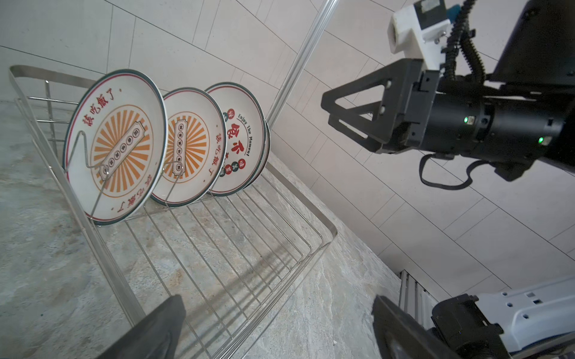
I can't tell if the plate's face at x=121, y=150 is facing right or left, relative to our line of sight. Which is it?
left

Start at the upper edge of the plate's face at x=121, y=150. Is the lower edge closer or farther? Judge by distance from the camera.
closer

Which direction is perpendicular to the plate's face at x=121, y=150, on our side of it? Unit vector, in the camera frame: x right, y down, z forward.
x=-0.26, y=-0.15, z=-0.96

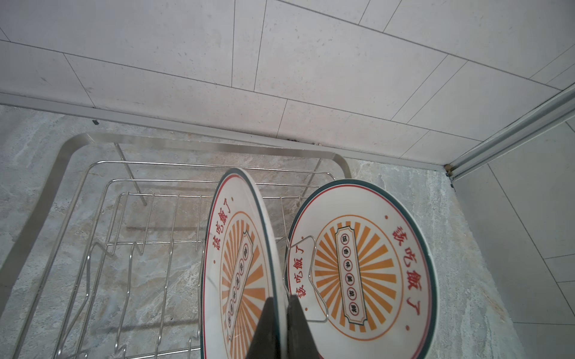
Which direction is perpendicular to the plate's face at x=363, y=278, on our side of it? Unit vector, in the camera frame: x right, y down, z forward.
x=-0.82, y=-0.20, z=-0.54

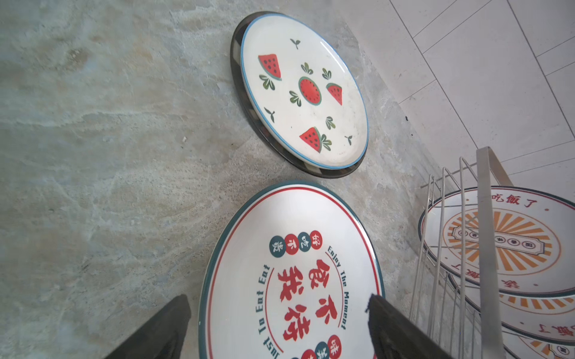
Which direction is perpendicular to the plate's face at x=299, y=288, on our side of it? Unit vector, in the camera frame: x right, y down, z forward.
x=0.58, y=-0.29, z=-0.76

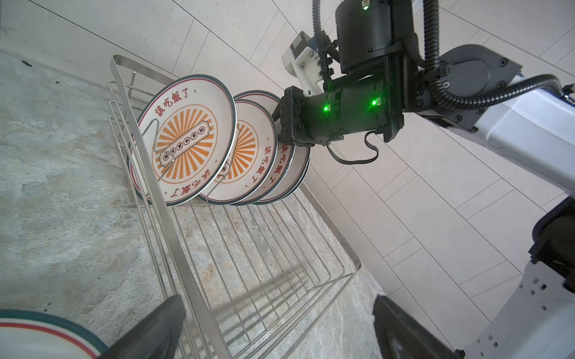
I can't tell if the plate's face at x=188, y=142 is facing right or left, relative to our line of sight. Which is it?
left

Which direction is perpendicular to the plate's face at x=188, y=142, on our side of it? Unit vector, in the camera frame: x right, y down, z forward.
x=-0.26, y=-0.29, z=-0.92

